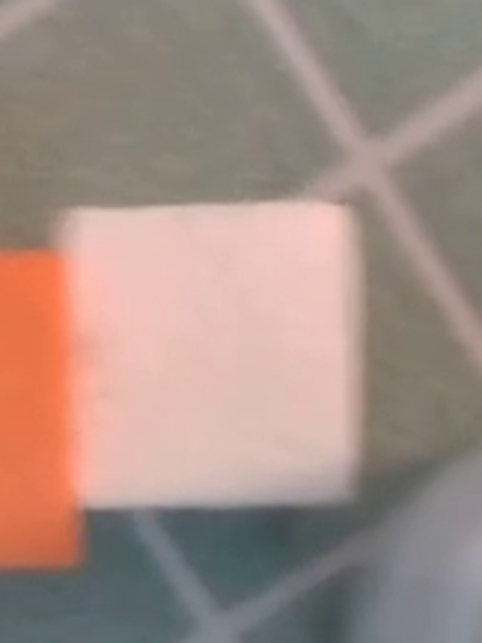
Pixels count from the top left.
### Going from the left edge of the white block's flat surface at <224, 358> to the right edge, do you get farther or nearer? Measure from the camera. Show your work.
Normal (right, down, forward): [0.22, -0.09, -0.97]
Result: farther

